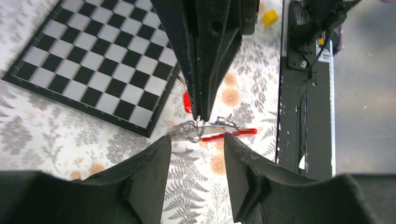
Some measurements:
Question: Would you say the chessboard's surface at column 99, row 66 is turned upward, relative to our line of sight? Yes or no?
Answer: Yes.

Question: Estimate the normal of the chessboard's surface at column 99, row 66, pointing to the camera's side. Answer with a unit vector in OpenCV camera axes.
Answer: [0.08, -0.26, -0.96]

